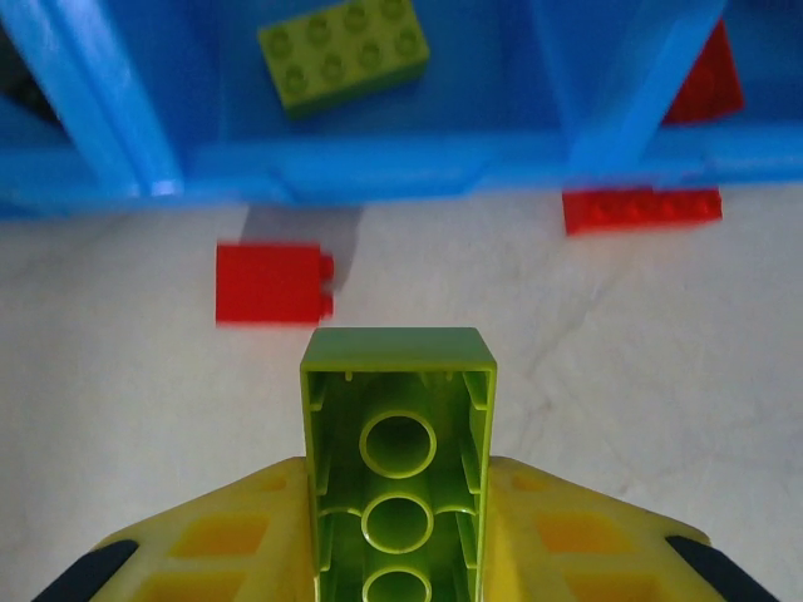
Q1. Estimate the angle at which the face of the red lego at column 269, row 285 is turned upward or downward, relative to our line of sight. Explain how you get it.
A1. Normal (right, down, forward): (0.10, -0.01, -0.99)
Result: upward by 2 degrees

